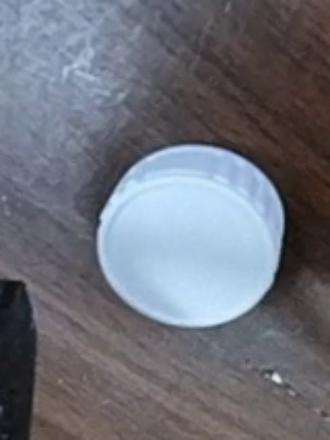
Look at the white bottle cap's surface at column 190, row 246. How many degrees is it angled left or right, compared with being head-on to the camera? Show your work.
Normal (right, down, forward): x=-0.18, y=0.42, z=-0.89
Result: 10 degrees left.
